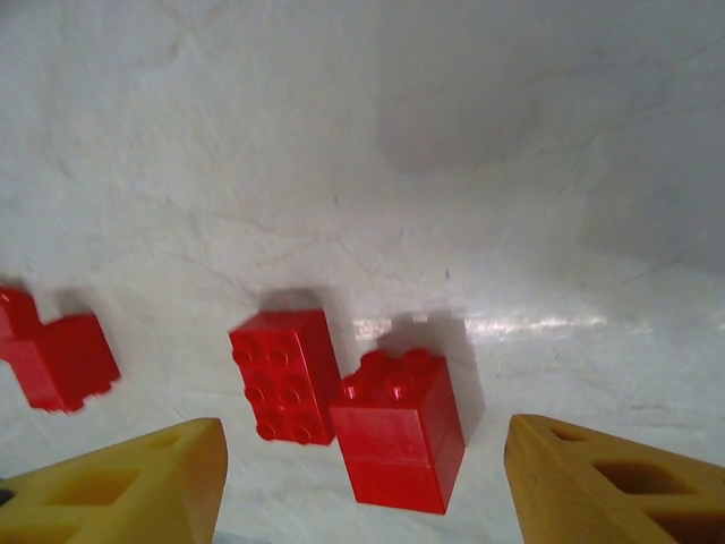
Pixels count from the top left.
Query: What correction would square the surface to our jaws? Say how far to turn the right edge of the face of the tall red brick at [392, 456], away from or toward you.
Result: turn it 22 deg away from me
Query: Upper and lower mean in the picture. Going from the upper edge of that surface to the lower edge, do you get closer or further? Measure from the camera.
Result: further
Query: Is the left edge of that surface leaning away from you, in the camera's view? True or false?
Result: true
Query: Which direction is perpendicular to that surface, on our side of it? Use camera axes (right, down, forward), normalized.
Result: (-0.38, 0.31, -0.87)
